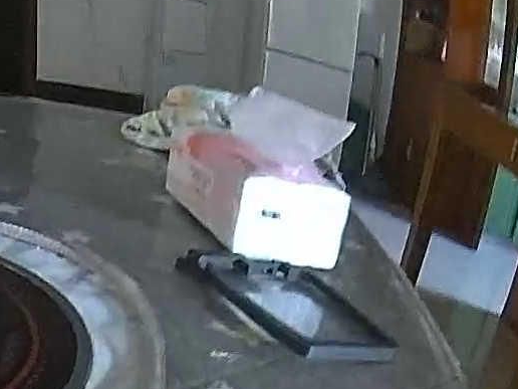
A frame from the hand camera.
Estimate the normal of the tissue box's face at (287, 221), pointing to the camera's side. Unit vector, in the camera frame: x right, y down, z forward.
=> x=0.46, y=0.15, z=-0.87
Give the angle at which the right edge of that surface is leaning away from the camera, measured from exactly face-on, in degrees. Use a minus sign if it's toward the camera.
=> 30
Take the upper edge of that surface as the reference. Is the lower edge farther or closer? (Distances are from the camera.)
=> Farther.
